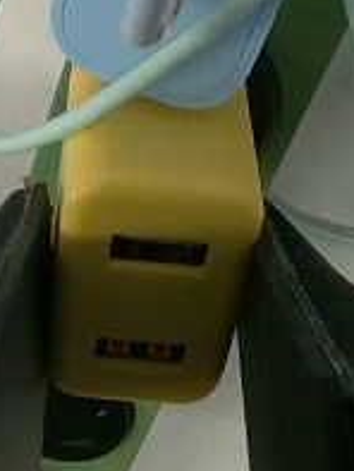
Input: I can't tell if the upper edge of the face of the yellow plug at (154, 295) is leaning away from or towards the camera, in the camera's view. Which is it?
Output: Towards the camera
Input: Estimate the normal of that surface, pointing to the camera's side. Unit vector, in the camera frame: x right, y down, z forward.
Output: x=-0.01, y=0.58, z=-0.81
